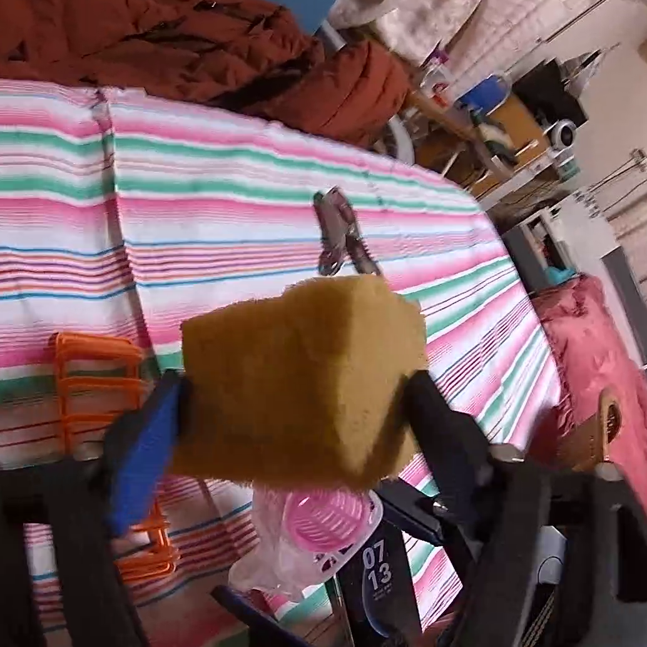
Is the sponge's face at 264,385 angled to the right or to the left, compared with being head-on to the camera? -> Left
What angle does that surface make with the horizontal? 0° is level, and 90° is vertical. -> 67°
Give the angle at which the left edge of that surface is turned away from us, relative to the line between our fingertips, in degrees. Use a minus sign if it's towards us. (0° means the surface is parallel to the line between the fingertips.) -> 30
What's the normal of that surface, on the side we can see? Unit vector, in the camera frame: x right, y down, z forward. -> [-0.43, -0.21, -0.88]
